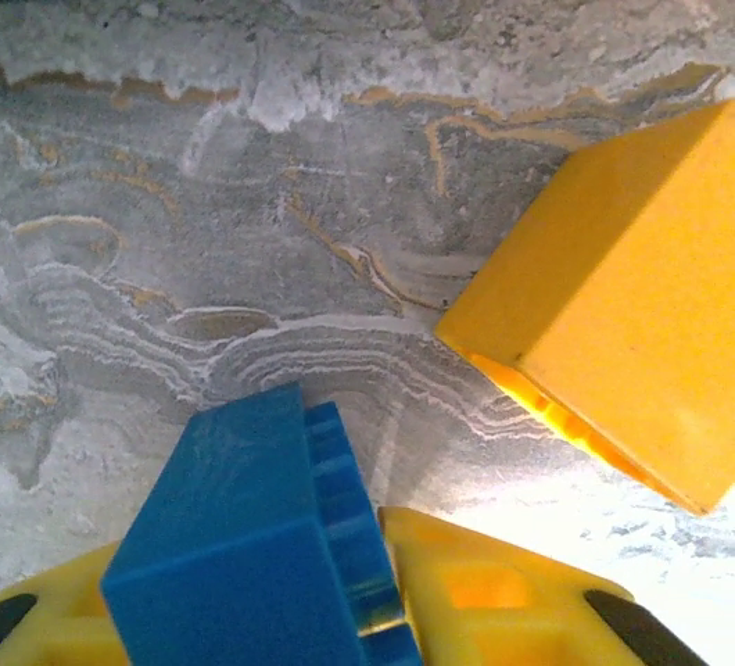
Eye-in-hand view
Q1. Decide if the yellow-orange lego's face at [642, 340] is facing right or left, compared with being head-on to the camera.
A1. right

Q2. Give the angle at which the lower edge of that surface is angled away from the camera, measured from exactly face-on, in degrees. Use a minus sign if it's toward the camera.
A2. 7

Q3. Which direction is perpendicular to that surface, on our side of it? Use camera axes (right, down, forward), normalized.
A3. (0.17, 0.09, -0.98)

